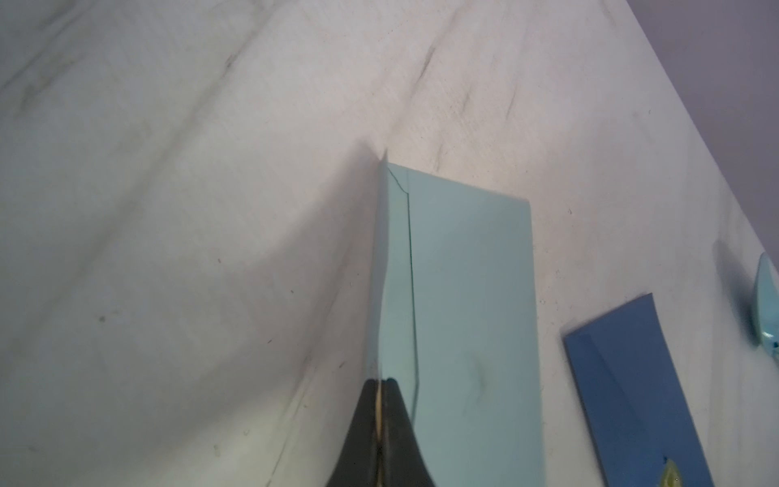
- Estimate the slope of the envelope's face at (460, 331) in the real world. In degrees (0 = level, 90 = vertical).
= 1°.
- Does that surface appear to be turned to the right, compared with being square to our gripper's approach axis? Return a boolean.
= True
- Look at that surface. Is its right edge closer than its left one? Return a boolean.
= False
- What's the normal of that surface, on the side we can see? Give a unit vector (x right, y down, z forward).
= [0.38, -0.17, -0.91]
